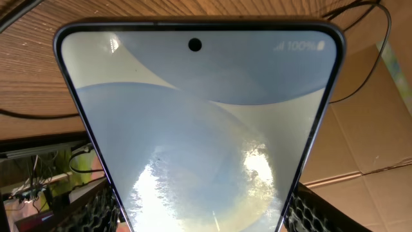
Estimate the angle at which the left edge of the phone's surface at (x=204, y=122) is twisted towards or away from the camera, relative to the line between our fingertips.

Away by 1 degree

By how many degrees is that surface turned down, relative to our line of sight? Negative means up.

34

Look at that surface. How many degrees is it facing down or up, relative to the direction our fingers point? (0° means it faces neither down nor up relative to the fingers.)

Down by 7 degrees

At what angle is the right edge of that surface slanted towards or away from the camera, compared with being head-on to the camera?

Towards by 2 degrees

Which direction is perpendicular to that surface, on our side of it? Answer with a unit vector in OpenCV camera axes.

[-0.02, 0.54, -0.84]

